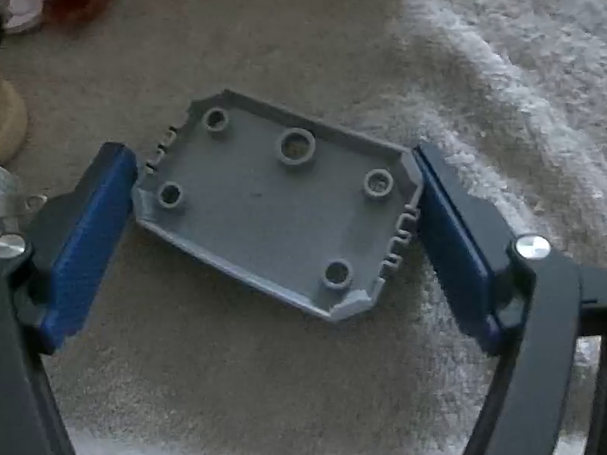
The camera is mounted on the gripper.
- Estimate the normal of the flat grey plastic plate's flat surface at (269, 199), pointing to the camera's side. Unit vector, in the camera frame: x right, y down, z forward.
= [-0.05, -0.19, -0.98]
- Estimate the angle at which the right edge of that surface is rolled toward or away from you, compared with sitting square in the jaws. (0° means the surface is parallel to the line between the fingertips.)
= toward by 7 degrees
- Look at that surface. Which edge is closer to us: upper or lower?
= lower
